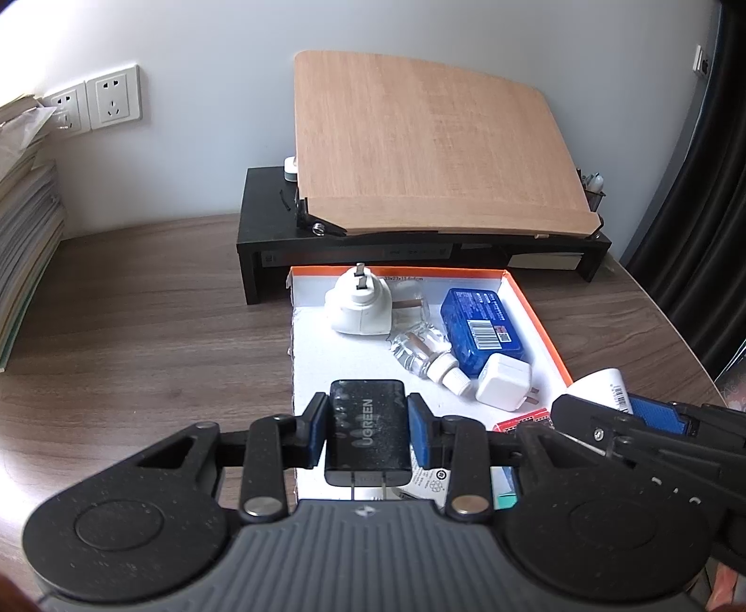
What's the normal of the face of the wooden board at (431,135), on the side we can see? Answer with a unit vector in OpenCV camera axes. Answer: (0.23, -0.20, -0.95)
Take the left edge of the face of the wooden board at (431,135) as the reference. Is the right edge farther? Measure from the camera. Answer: Yes
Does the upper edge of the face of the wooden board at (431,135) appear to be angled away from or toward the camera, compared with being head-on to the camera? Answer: Away from the camera
